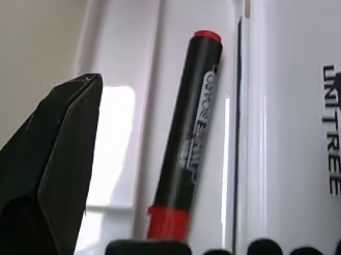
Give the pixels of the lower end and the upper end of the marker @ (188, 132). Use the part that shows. (165, 242) and (209, 31)
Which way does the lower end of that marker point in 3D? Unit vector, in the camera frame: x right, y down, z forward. [-0.22, 0.94, -0.25]
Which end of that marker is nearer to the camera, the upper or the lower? Lower.
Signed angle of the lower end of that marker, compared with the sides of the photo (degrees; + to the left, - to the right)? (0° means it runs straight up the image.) 12
